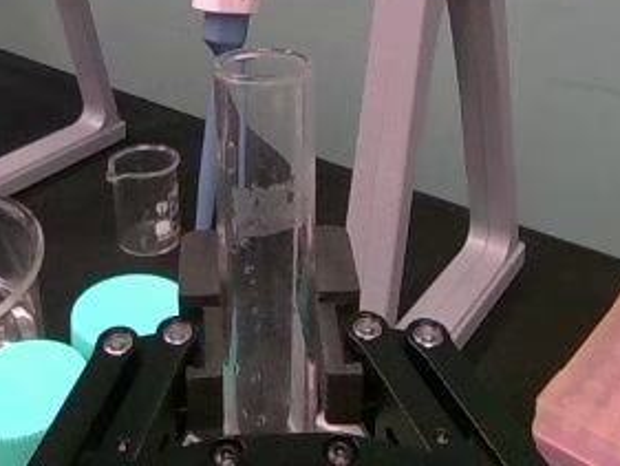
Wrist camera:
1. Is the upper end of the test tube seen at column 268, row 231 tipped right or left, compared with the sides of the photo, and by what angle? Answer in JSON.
{"direction": "left", "degrees": 2}
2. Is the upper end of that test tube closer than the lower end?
yes
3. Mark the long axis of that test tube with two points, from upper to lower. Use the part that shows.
column 261, row 51 and column 275, row 433
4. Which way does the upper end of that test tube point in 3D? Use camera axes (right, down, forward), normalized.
(-0.02, -0.92, -0.38)
